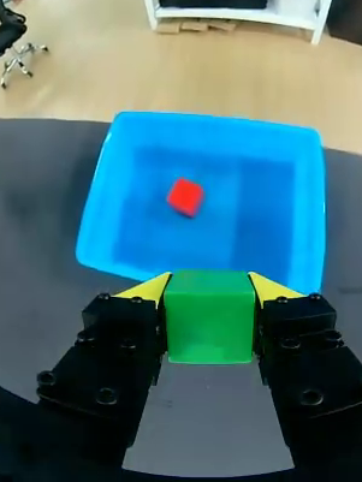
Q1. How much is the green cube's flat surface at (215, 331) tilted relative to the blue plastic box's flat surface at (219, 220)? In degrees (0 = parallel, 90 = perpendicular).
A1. 4 degrees

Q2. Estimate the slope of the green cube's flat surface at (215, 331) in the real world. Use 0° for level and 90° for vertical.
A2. 6 degrees

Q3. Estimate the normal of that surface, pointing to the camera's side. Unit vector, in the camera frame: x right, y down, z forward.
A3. (-0.11, -0.06, -0.99)

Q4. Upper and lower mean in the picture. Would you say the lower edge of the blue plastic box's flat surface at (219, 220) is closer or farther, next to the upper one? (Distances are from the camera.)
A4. Closer

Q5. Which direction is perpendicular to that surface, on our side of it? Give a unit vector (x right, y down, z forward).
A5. (-0.15, -0.13, -0.98)

